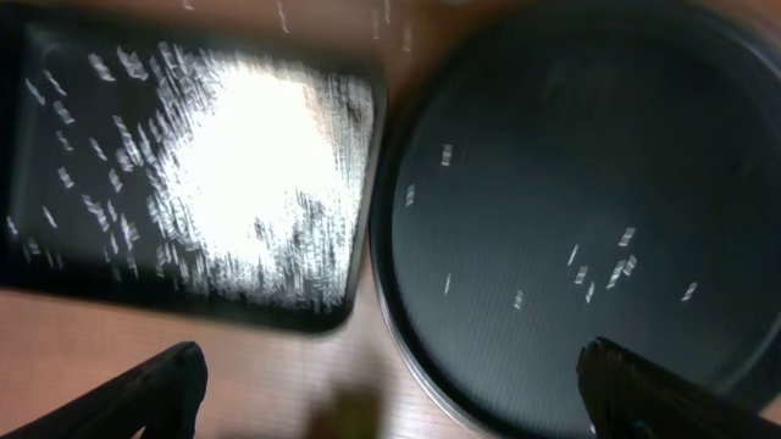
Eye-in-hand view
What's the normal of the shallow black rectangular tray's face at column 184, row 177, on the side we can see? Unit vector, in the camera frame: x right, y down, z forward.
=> x=0.03, y=0.07, z=-1.00
